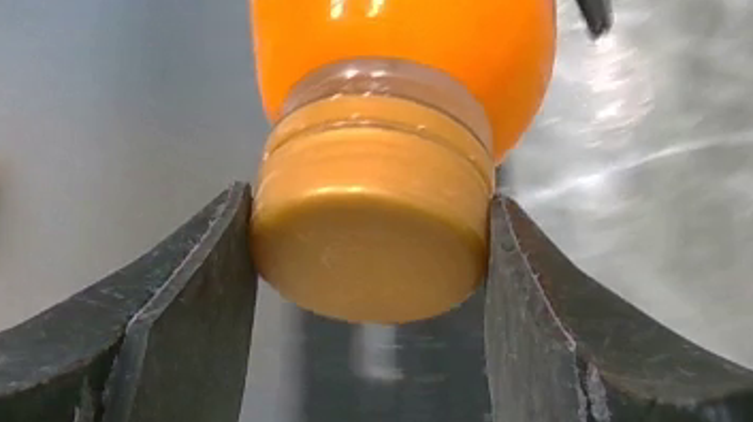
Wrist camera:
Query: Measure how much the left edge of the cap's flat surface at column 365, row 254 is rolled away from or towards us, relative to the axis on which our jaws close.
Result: away from us by 3 degrees
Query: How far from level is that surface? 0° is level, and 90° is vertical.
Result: 58 degrees
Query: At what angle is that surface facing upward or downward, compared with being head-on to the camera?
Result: downward by 49 degrees
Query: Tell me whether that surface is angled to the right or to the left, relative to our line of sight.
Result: to the left
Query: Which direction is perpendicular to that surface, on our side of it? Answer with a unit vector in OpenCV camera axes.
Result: x=-0.09, y=0.72, z=-0.69
